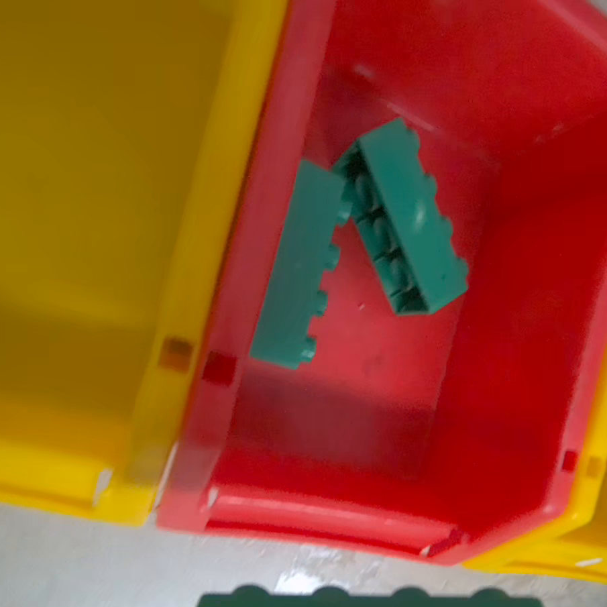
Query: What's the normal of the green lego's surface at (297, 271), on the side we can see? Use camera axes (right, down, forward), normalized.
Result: (0.31, -0.01, -0.95)
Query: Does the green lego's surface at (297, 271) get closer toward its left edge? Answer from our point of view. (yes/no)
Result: Yes
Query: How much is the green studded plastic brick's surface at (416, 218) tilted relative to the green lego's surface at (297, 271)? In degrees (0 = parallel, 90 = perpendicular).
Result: 7°
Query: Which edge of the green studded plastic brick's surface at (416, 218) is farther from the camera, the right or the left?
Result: Right
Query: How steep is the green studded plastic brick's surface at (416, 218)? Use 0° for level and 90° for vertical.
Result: 3°
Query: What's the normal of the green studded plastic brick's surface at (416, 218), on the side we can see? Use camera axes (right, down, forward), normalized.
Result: (0.20, -0.06, -0.98)
